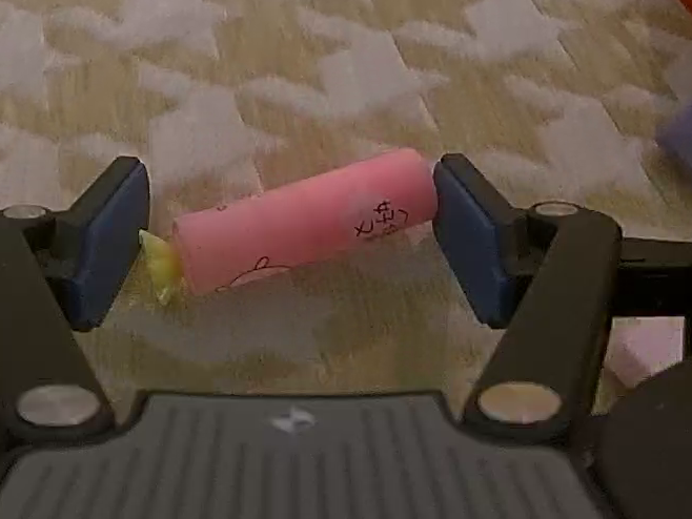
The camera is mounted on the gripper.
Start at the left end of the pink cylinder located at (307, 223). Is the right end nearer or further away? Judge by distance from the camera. further away
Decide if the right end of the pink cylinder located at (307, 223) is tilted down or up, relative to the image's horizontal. up
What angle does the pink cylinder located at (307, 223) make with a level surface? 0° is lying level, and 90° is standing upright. 4°
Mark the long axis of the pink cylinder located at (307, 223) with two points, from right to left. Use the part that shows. (433, 174) and (180, 267)
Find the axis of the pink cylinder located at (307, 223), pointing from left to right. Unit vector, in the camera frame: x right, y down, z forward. x=0.91, y=-0.36, z=0.19
